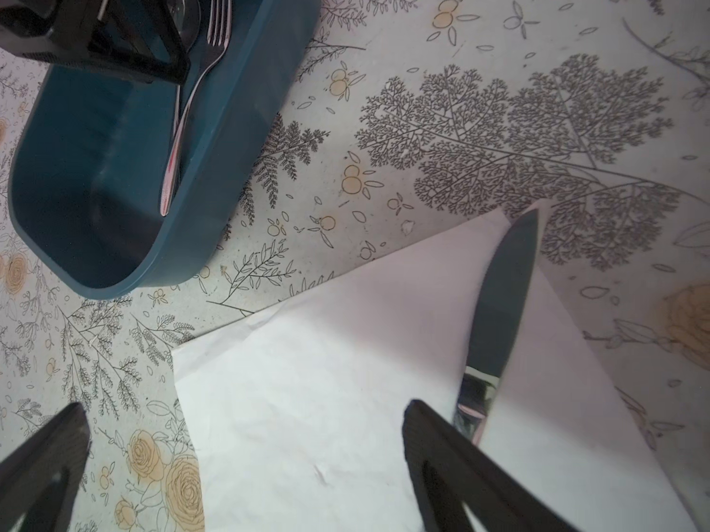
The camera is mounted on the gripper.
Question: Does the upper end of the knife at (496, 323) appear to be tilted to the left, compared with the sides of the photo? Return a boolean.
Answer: false

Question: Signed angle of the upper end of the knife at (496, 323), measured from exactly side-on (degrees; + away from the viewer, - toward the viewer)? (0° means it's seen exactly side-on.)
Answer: 3

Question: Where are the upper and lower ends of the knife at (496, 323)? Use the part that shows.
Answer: (528, 207) and (464, 438)

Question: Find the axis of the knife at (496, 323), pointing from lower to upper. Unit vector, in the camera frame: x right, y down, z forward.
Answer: [0.30, -0.95, 0.07]

